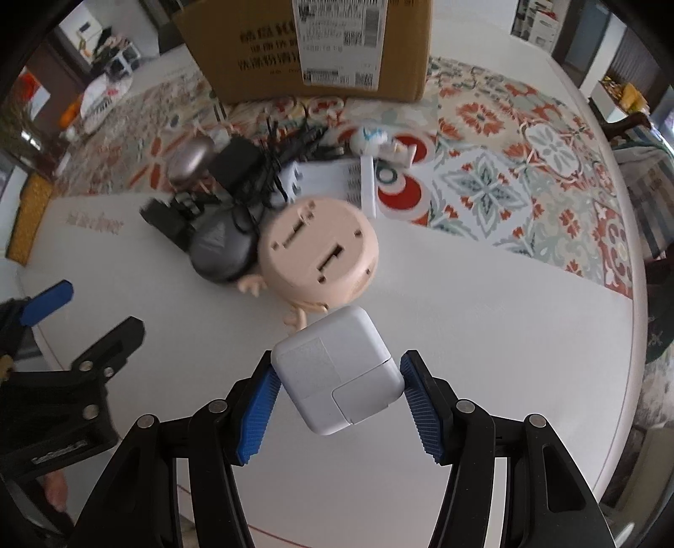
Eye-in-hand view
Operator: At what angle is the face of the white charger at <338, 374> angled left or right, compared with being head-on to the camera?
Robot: Left by 1°.
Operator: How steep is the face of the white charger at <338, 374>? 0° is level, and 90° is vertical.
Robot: 7°.
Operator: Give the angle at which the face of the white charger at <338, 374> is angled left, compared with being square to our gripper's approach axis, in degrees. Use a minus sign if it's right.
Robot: 1
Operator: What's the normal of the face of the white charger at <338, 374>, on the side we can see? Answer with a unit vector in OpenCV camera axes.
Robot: [-0.03, -0.22, -0.97]
